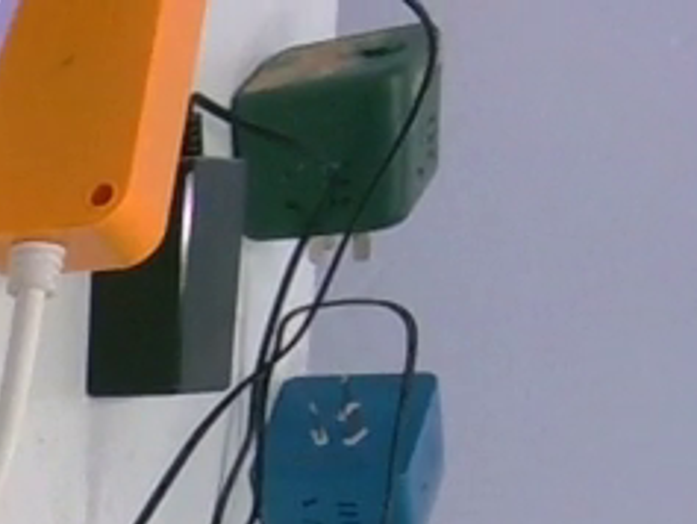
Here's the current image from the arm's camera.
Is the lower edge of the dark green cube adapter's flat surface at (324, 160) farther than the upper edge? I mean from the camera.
Yes
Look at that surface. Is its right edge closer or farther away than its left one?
Closer
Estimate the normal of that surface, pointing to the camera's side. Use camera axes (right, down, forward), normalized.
(-0.23, 0.37, -0.90)
